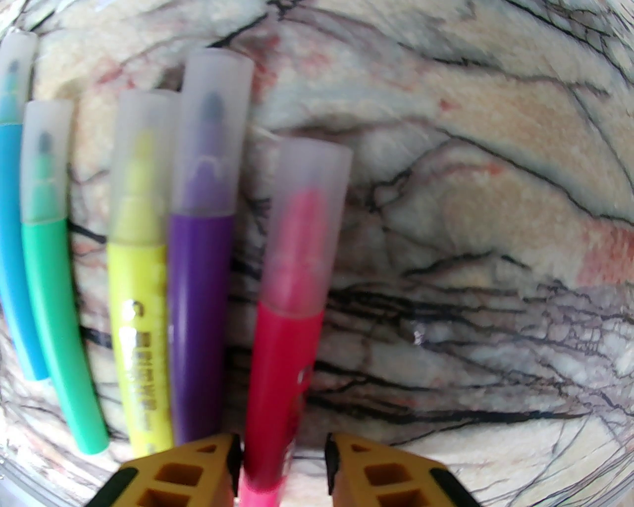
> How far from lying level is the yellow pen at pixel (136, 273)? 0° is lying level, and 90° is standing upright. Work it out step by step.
Ends: lower (155, 456); upper (152, 89)
Axis, upper to lower (right, down, forward): [-0.11, 0.98, 0.16]
Up: [-0.04, 0.24, -0.97]
Result: 5°.
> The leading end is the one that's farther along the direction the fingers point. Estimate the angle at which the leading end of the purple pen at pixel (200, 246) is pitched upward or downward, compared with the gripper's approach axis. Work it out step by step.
Ends: upper (221, 49); lower (202, 446)
Axis, lower to upper (right, down, forward): [0.12, -0.97, -0.19]
Fingers: [-0.08, -0.45, 0.89]
Result: 75° upward.
